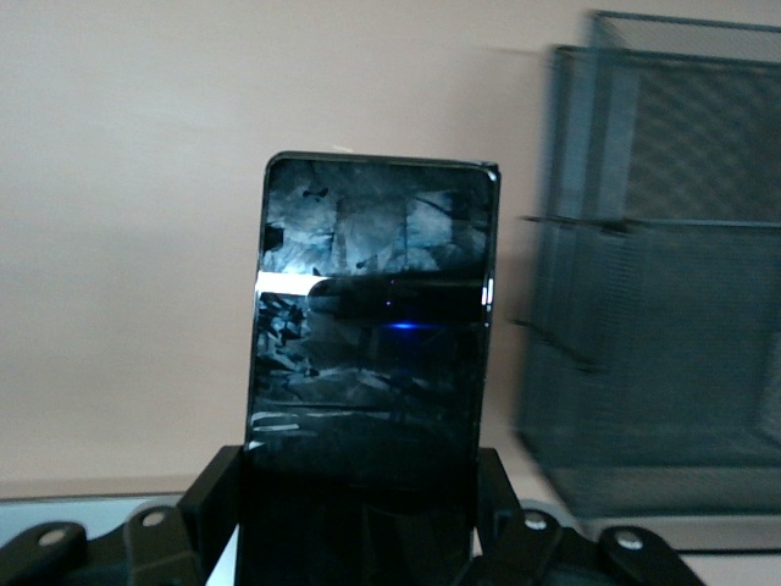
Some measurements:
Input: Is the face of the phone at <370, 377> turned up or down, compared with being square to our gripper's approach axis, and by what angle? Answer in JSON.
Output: {"direction": "up", "degrees": 7}
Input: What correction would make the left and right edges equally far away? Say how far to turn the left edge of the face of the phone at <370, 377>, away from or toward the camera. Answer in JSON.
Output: {"turn": "toward", "degrees": 5}
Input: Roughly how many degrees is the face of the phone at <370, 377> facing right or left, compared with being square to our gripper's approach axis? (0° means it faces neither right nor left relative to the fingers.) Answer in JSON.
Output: {"direction": "left", "degrees": 3}
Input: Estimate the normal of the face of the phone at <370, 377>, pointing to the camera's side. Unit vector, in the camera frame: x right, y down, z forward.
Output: [-0.05, 0.00, -1.00]
